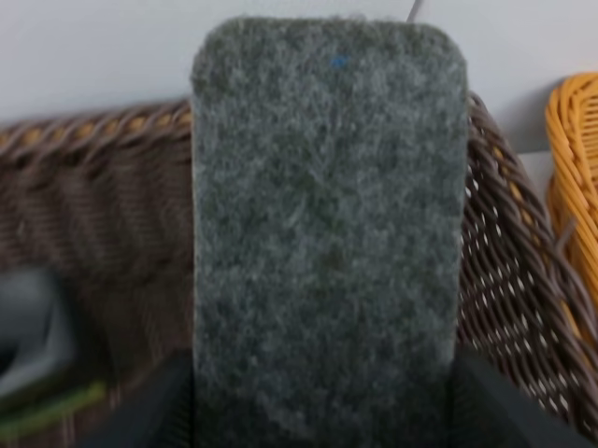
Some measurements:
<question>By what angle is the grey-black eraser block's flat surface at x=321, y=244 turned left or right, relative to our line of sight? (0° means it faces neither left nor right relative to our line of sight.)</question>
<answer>right by 5 deg</answer>
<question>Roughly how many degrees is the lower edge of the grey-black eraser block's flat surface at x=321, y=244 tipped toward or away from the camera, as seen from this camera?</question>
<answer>away by 5 deg</answer>
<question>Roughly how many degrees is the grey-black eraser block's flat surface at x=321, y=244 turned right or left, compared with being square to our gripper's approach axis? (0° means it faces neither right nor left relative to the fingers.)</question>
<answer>right by 3 deg</answer>
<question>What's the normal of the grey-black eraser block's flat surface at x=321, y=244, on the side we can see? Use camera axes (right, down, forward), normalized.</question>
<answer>(0.04, 0.06, -1.00)</answer>
